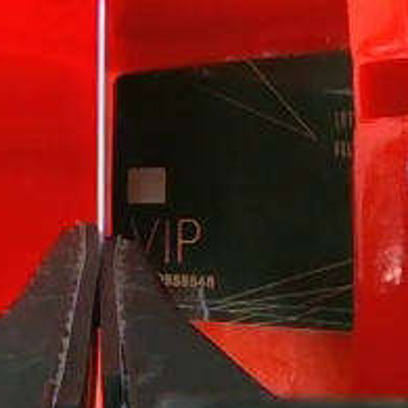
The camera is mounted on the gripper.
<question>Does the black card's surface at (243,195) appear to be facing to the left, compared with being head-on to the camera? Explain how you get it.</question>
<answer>Normal (right, down, forward): [-0.50, -0.01, -0.87]
Result: yep</answer>
